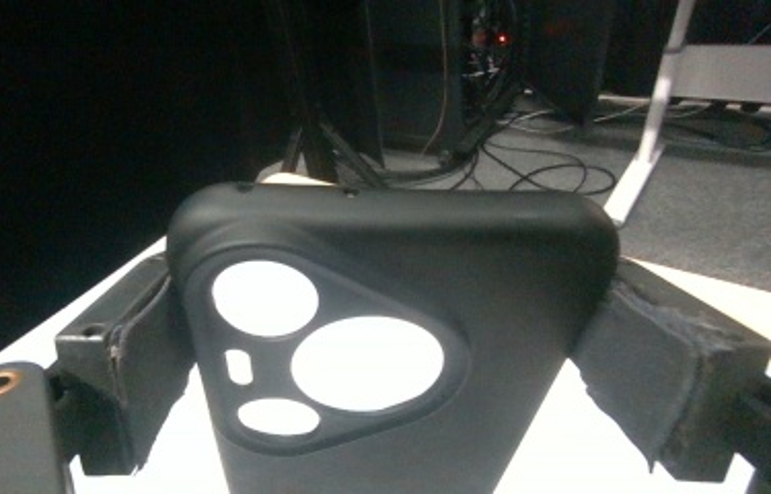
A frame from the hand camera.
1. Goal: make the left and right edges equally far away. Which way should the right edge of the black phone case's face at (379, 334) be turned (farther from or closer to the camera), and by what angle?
Turn it closer to the camera by 8°.
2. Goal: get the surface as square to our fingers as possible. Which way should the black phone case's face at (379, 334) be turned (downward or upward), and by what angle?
Turn it upward by 12°.
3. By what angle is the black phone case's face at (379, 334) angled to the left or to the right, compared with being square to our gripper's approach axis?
To the right by 1°.
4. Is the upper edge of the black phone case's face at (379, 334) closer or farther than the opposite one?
Closer.
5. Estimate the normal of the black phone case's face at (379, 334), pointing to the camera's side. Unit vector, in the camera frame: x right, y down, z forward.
(0.12, 0.49, -0.86)
